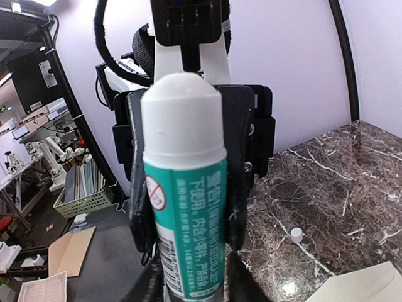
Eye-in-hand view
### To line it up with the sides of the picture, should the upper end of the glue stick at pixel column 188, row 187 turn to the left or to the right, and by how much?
turn it 5 degrees right

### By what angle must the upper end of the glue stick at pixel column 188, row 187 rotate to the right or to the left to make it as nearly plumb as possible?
turn it 17 degrees left

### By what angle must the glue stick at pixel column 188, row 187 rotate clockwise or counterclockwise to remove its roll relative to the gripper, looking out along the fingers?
turn it 3 degrees CW

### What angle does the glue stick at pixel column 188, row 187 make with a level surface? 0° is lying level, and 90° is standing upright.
72 degrees

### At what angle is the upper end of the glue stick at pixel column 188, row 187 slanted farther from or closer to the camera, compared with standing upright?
3 degrees farther

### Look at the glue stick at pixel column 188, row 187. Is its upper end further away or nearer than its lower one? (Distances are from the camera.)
nearer

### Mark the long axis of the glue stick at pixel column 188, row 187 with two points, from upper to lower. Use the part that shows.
column 179, row 73 and column 199, row 301

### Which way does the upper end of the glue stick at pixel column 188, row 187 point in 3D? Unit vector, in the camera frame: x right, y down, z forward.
(-0.06, -0.96, -0.27)

